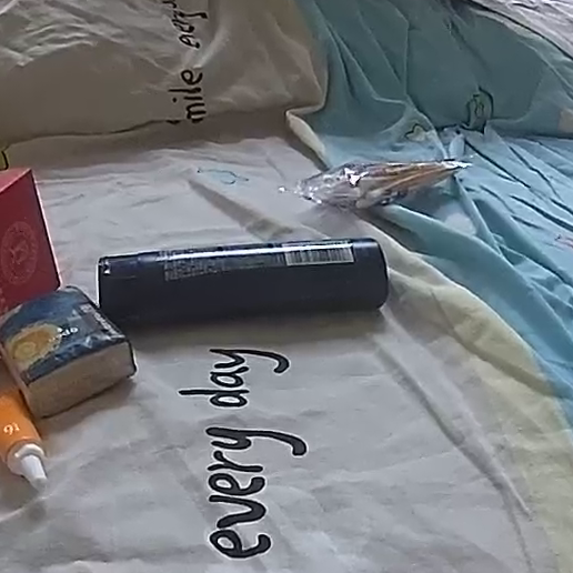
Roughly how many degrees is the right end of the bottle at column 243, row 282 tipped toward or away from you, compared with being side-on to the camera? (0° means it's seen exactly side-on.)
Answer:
5 deg away
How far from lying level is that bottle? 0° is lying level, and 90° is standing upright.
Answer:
1 deg
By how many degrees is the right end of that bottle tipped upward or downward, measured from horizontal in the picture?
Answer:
6 deg up
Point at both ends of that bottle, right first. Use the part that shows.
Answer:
column 388, row 269 and column 98, row 299
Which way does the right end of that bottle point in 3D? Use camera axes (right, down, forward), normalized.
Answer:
[0.98, -0.10, 0.15]
